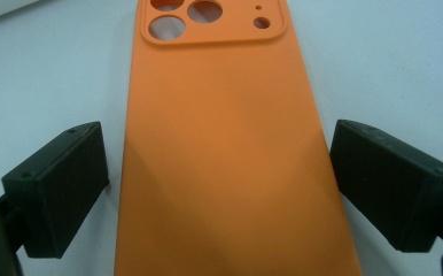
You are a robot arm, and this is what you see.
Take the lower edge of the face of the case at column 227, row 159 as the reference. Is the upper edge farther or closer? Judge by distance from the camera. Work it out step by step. Normal (right, down, forward): [0.07, -0.36, -0.93]
Result: Farther
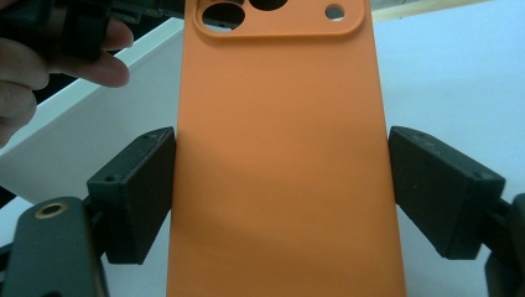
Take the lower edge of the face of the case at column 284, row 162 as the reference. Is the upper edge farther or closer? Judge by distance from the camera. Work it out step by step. Normal (right, down, forward): [-0.05, -0.20, -0.98]
Result: Farther
